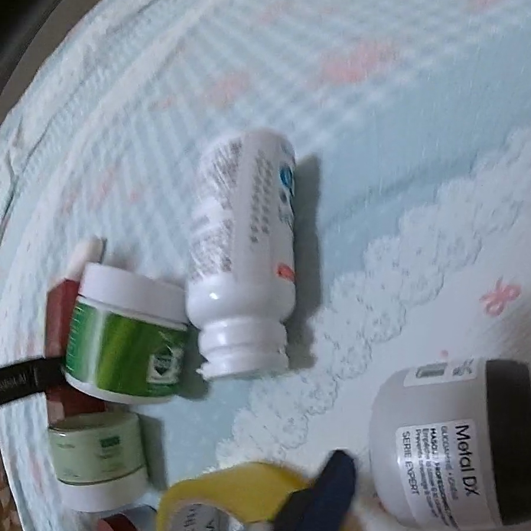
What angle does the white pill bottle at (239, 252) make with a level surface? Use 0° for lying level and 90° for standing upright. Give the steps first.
Ends: upper (253, 128); lower (245, 376)
Axis, lower to upper (right, down, forward): [-0.03, -0.96, 0.28]
Up: [-0.58, -0.29, -0.76]
Result: 5°
